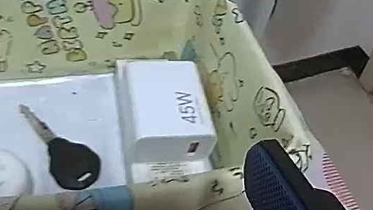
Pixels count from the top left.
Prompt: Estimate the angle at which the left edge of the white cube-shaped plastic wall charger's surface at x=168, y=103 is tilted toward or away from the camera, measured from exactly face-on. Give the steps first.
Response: Normal (right, down, forward): (0.17, -0.62, -0.77)
Result: Toward by 10 degrees

